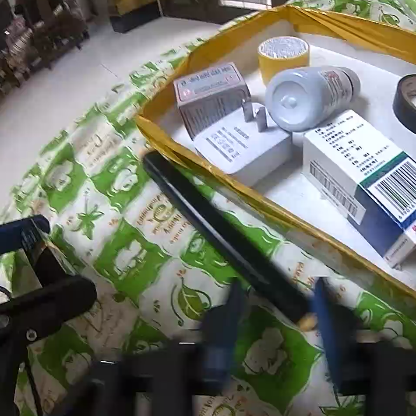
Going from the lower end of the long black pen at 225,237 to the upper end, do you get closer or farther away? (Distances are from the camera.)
farther away
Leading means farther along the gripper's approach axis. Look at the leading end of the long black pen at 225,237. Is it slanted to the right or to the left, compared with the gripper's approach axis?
to the left
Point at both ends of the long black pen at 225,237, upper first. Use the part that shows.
146,153 and 308,317
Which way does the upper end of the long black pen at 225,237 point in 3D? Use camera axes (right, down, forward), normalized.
[-0.60, -0.60, 0.53]
